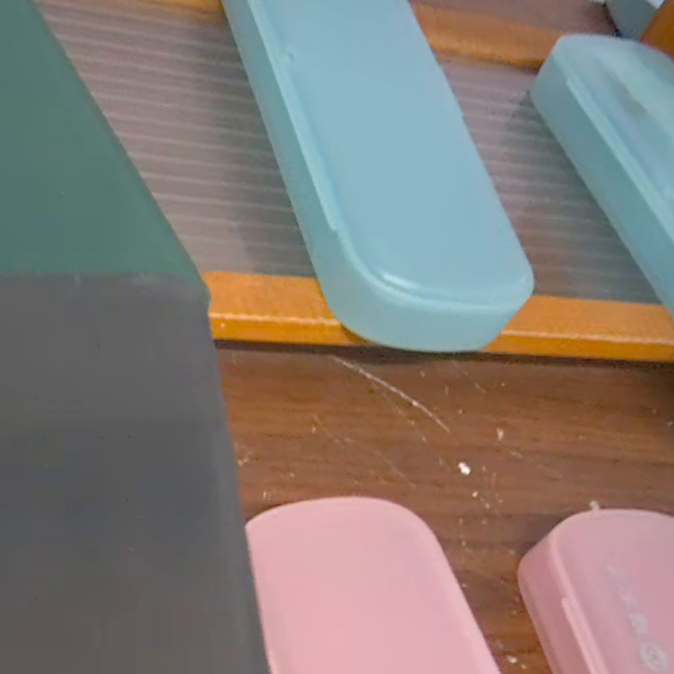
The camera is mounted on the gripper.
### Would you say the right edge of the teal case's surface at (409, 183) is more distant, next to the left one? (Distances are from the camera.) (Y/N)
Y

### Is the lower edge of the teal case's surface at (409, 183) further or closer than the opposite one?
Closer

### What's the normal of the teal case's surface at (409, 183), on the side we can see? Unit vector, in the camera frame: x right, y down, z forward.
[0.43, -0.69, -0.59]

